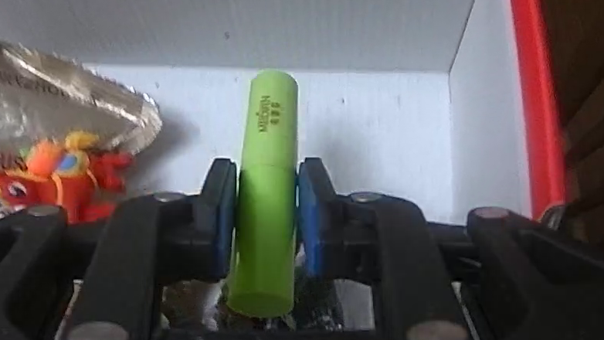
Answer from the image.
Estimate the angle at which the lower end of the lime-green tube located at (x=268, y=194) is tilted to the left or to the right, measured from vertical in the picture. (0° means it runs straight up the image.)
4 deg left

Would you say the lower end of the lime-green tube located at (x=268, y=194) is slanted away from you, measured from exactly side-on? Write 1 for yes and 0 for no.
0

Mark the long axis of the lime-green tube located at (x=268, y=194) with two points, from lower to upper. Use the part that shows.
(x=259, y=318) and (x=277, y=71)

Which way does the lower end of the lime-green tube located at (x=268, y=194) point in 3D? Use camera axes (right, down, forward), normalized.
(-0.02, 0.82, -0.57)

